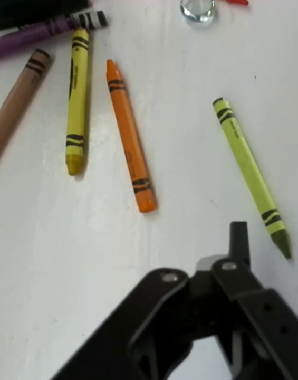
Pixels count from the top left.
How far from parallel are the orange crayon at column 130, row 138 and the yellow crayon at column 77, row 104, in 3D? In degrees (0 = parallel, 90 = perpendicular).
13 degrees
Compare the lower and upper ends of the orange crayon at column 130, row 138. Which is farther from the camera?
upper
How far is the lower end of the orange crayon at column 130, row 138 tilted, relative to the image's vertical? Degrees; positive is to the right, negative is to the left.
14
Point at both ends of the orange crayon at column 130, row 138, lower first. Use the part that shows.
column 148, row 212 and column 109, row 59
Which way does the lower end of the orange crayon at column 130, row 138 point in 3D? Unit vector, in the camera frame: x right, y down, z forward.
[0.23, 0.91, -0.34]
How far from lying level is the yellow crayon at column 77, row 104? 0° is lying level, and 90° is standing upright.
1 degree
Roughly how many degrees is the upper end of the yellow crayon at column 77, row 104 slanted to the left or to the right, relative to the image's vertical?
right by 3 degrees
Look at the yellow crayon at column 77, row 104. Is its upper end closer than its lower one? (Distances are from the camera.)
no
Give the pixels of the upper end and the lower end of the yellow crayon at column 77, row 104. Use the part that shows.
column 81, row 28 and column 73, row 175
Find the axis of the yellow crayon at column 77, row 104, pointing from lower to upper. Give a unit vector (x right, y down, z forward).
[0.00, -0.96, 0.30]
